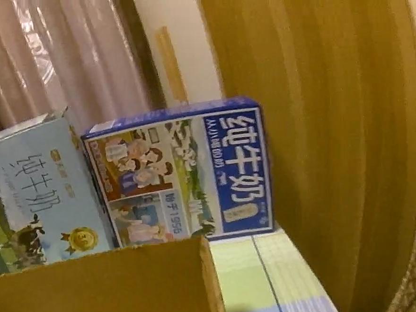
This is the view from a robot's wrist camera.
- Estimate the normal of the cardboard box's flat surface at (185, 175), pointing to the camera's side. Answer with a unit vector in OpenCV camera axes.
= x=0.13, y=0.26, z=-0.96
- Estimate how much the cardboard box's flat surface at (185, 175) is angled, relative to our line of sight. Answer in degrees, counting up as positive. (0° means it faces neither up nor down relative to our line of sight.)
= -18
